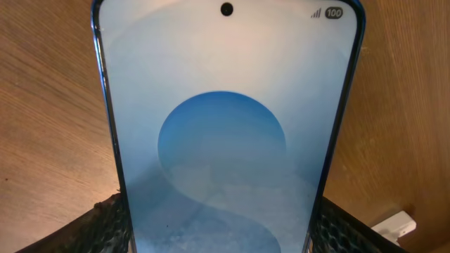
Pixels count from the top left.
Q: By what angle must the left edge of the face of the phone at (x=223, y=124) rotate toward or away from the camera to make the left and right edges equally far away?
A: Turn it toward the camera by 1°
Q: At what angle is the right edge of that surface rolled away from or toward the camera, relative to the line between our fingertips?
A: Toward the camera by 1°
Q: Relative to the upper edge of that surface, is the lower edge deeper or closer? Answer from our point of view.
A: Deeper
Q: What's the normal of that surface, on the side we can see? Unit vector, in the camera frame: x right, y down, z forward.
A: x=-0.02, y=0.35, z=-0.94
